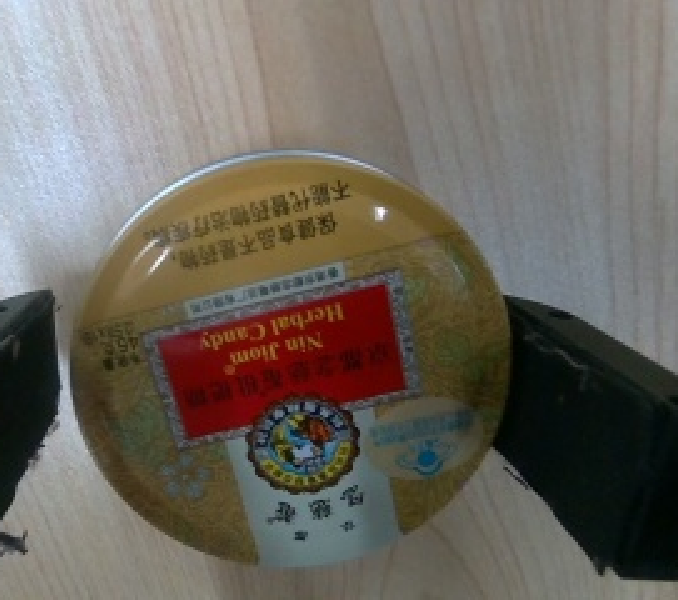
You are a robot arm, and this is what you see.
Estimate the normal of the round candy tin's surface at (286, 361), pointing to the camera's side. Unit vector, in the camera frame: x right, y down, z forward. [0.19, 0.26, -0.95]
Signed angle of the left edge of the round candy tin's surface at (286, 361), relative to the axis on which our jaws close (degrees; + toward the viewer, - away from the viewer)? -2
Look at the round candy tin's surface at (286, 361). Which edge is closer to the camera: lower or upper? The upper edge.
